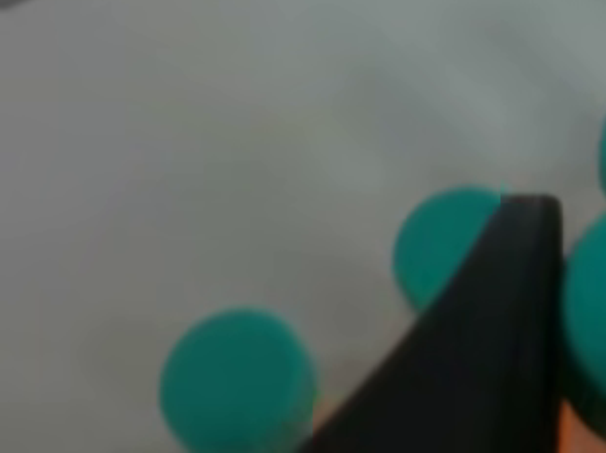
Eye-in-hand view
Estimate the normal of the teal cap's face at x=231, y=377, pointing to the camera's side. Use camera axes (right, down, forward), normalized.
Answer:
x=-0.20, y=-0.35, z=-0.91
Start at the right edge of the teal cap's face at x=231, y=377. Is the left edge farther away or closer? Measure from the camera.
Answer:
Farther away.
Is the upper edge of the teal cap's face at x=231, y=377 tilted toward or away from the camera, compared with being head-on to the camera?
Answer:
Away.
